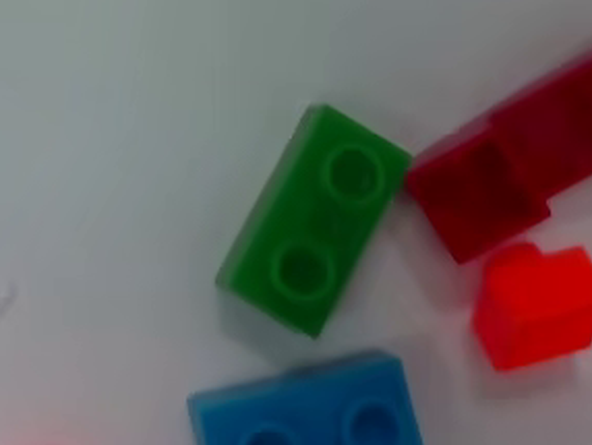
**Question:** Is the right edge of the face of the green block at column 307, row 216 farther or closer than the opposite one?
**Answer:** Farther.

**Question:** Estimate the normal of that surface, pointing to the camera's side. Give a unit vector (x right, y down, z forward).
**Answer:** (0.20, -0.01, -0.98)

